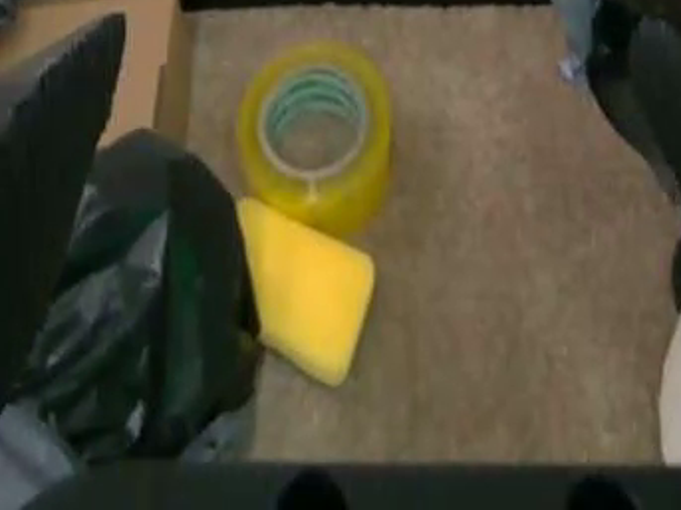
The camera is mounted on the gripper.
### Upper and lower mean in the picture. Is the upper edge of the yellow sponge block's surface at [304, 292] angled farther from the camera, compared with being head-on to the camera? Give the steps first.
Normal (right, down, forward): [-0.03, -0.27, -0.96]
Result: yes

